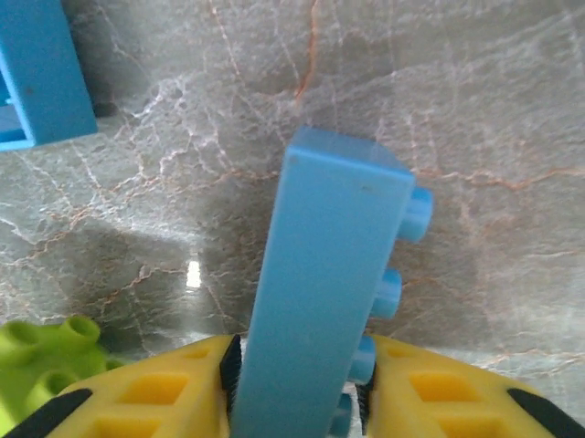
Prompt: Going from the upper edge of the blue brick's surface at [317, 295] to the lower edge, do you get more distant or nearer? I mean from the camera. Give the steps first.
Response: Normal (right, down, forward): (-0.10, 0.36, -0.93)
Result: More distant.

